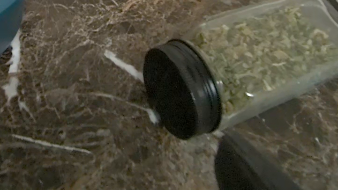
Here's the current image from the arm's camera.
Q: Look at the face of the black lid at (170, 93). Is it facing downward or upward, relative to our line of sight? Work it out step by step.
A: Normal (right, down, forward): [-0.81, 0.35, -0.48]
Result: downward
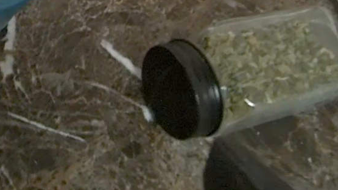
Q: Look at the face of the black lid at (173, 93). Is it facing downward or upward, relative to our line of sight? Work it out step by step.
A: Normal (right, down, forward): [-0.80, 0.25, -0.55]
Result: downward
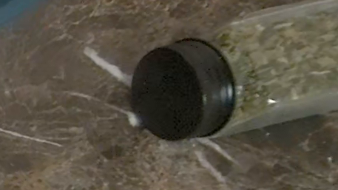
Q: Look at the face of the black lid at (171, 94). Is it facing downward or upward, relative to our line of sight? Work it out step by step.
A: Normal (right, down, forward): [-0.76, 0.19, -0.62]
Result: downward
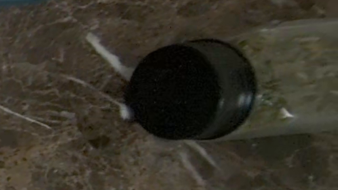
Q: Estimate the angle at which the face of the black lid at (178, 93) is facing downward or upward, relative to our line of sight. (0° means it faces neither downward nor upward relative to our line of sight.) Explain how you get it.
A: Normal (right, down, forward): [-0.70, 0.07, -0.71]
Result: downward by 6 deg
